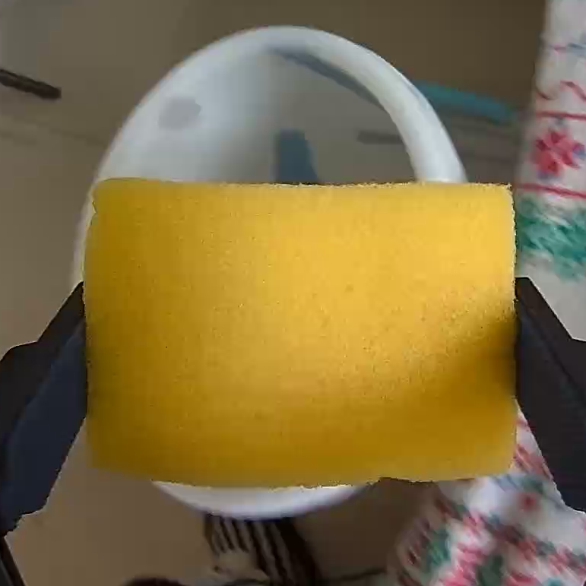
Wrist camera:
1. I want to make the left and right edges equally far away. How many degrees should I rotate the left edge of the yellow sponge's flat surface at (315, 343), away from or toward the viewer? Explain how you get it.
Normal (right, down, forward): [0.02, 0.04, -1.00]
Result: turn it away from the viewer by 3°
